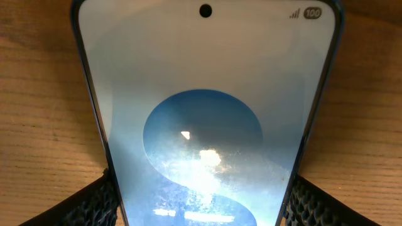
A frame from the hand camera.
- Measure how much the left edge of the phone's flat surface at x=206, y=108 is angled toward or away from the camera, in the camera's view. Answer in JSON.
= {"direction": "none", "degrees": 0}
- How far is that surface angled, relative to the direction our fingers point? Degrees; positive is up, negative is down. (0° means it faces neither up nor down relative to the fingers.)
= -2
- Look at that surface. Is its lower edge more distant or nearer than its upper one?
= More distant
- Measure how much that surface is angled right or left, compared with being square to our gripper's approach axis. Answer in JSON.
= {"direction": "left", "degrees": 1}
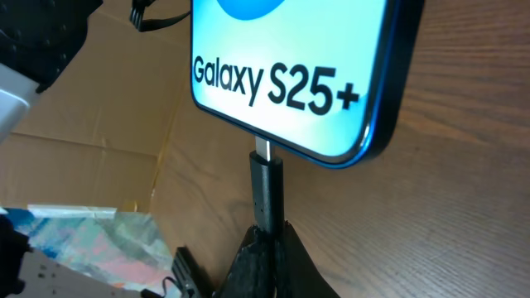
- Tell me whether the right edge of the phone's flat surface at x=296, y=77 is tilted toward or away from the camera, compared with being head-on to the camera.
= Toward
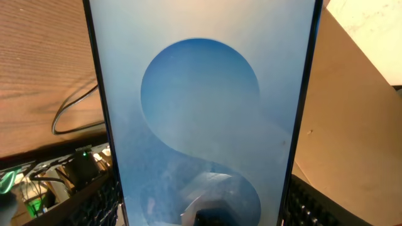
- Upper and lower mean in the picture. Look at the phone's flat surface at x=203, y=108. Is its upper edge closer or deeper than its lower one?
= Closer
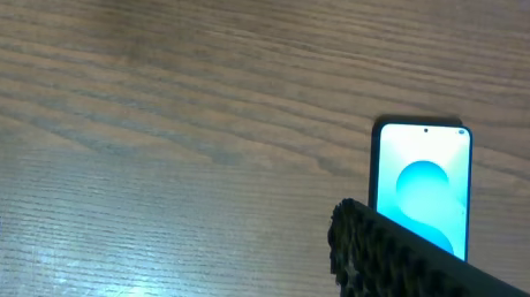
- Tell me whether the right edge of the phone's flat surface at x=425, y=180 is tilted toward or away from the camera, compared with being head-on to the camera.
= Away
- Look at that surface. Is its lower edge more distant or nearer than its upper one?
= More distant
